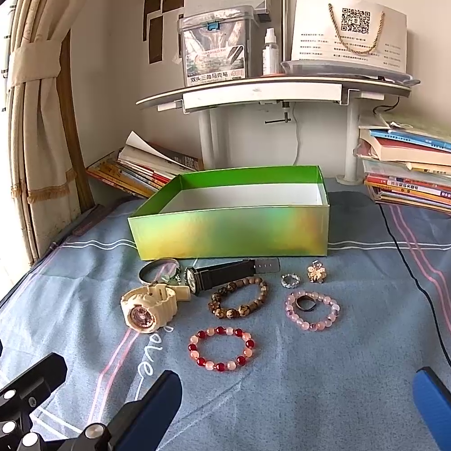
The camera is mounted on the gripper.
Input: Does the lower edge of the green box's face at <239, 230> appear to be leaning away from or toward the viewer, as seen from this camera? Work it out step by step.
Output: Normal (right, down, forward): [-0.22, 0.45, -0.87]
Result: Away
